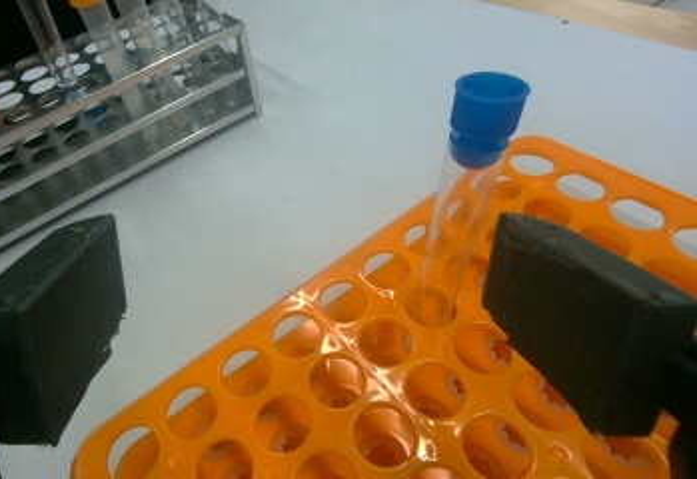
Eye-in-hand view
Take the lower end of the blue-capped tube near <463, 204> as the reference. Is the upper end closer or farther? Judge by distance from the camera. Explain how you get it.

Ends: upper <496, 72>; lower <432, 325>
Axis, lower to upper (right, down, forward): (-0.01, -0.66, -0.75)
Result: closer

